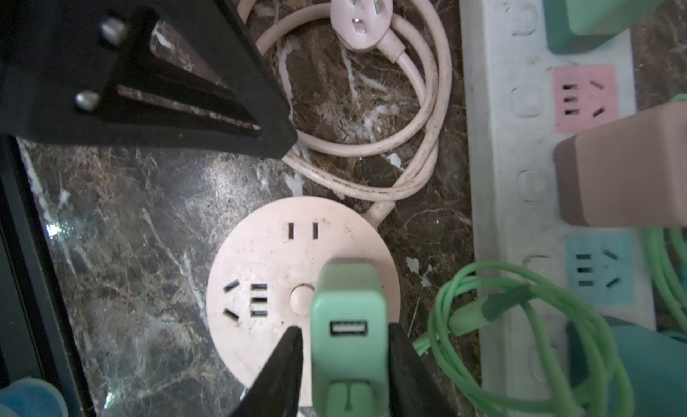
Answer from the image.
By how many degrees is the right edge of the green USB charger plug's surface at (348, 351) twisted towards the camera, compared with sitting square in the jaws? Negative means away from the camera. 2
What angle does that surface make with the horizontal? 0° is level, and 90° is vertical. 2°
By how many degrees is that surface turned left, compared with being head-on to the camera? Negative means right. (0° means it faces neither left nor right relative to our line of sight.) 0
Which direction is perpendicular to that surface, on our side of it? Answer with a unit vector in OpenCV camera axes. x=-0.02, y=-0.03, z=-1.00
